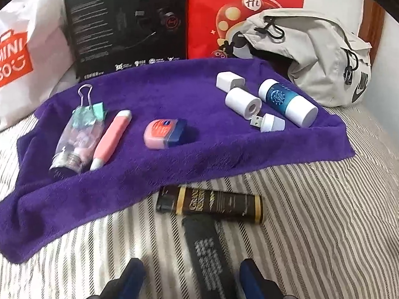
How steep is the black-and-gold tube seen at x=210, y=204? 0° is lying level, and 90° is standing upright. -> 2°
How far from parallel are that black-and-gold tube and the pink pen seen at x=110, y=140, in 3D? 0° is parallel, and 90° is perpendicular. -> 88°
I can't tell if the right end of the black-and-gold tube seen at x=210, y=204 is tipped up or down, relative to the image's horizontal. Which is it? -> Down
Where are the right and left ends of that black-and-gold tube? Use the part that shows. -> x=263, y=213 and x=157, y=195
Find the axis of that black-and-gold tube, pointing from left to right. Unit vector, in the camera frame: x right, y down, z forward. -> (0.99, 0.14, -0.07)
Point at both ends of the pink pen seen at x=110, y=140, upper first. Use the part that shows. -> x=128, y=110 and x=93, y=171
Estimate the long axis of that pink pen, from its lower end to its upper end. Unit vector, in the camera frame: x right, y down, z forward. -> (0.11, -0.69, 0.72)
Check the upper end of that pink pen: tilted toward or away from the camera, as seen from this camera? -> Away
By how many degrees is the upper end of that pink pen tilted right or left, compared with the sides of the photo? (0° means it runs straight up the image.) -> Right by 30°
